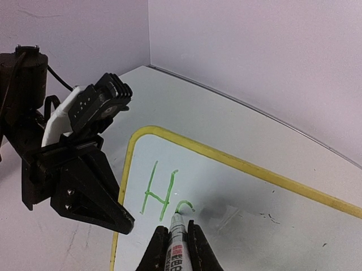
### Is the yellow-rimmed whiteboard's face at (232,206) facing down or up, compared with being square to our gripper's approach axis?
Up

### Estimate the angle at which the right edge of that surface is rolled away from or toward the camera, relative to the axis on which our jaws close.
Toward the camera by 24 degrees

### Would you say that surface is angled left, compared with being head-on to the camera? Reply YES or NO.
YES

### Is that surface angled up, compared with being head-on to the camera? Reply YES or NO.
NO

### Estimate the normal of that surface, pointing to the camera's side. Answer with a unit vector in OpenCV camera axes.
(-0.39, 0.15, -0.91)

